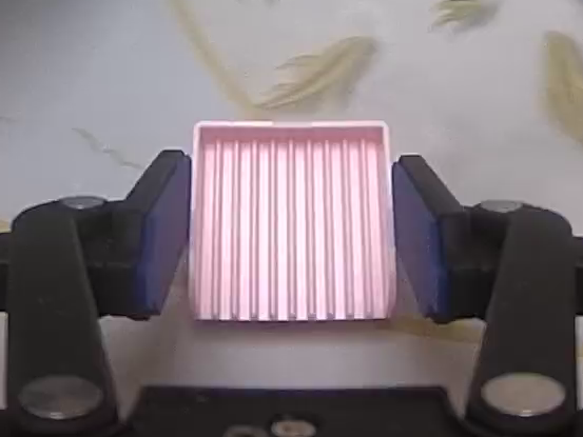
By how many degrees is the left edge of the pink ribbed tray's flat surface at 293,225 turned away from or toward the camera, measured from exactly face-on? toward by 2°
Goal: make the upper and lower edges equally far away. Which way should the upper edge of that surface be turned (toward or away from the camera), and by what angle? turn it toward the camera by 7°
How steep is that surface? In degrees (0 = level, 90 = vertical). 7°
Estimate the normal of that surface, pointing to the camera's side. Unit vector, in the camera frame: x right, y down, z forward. x=0.04, y=-0.13, z=-0.99
